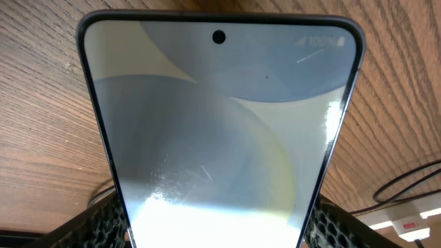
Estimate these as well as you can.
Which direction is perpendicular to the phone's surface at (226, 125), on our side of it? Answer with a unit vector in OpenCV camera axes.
[-0.03, 0.48, -0.88]

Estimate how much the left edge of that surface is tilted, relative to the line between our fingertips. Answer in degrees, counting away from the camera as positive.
1

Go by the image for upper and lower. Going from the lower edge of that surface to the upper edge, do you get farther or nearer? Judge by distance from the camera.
Nearer

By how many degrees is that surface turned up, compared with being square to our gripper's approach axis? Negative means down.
-3

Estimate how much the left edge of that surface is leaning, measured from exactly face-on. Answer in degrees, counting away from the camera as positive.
0

